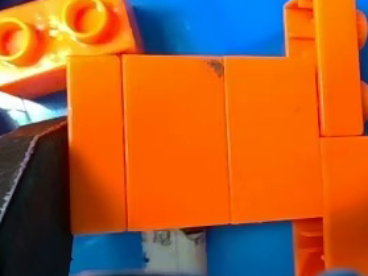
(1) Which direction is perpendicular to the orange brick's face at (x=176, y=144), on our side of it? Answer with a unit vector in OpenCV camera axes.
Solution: [0.11, 0.00, -0.99]
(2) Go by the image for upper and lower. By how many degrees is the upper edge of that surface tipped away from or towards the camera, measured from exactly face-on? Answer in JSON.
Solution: {"direction": "towards", "degrees": 1}
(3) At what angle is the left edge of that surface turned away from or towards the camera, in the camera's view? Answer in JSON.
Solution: {"direction": "towards", "degrees": 5}
